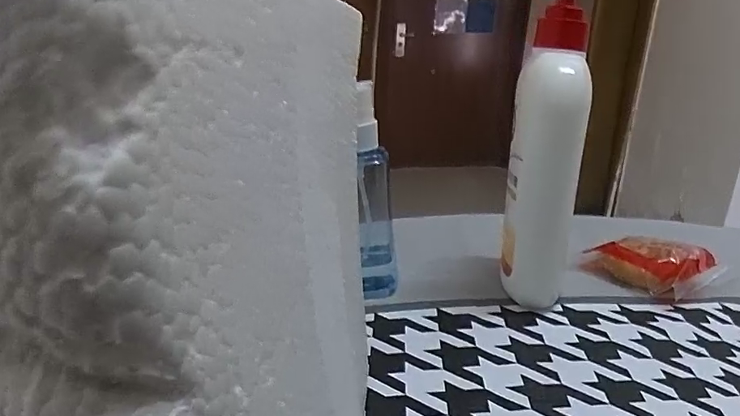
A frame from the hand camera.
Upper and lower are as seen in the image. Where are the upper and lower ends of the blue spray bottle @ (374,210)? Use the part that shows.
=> (371,120) and (381,300)
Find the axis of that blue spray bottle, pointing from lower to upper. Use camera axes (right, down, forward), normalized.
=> [-0.10, -0.96, -0.26]
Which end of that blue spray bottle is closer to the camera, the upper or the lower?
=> Upper
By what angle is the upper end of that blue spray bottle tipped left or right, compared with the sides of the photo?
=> 3 deg left
